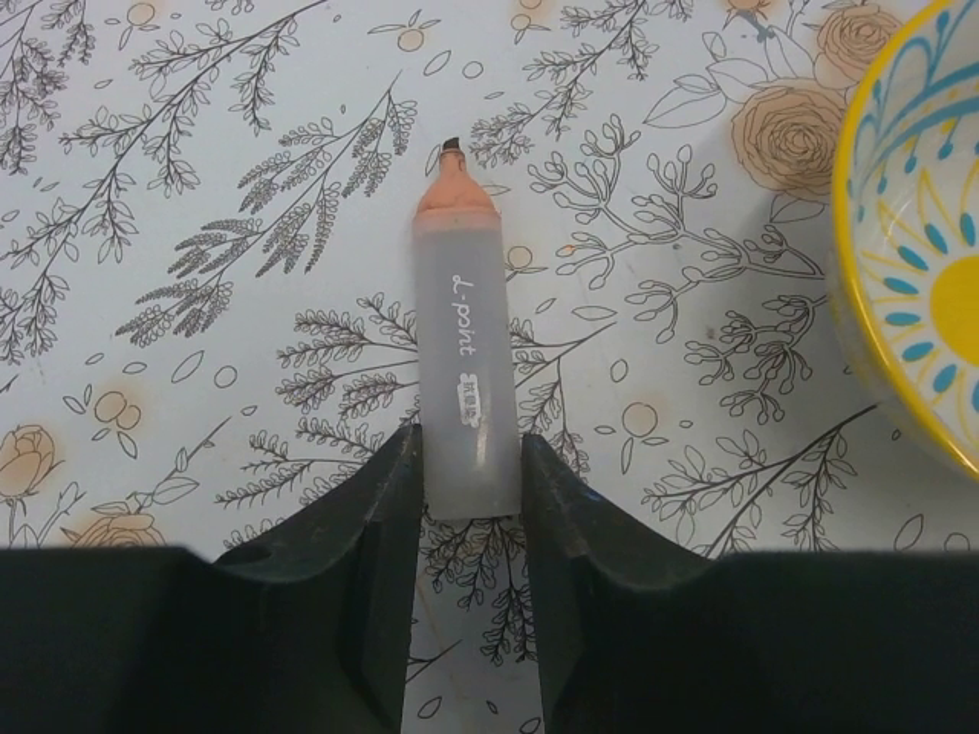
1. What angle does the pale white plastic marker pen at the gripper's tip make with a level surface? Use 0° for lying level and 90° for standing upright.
9 degrees
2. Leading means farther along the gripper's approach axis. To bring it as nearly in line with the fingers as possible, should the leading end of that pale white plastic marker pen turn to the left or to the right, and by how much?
turn it 4 degrees to the right
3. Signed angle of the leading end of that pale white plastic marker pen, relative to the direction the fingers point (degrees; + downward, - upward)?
-35
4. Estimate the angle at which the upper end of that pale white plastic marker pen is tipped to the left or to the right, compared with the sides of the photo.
3 degrees to the left
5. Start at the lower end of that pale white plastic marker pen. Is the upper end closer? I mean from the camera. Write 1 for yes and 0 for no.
0
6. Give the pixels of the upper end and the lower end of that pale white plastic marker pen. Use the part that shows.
(452, 139) and (471, 517)
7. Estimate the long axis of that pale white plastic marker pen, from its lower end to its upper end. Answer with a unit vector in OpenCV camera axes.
x=-0.05, y=-0.99, z=0.09
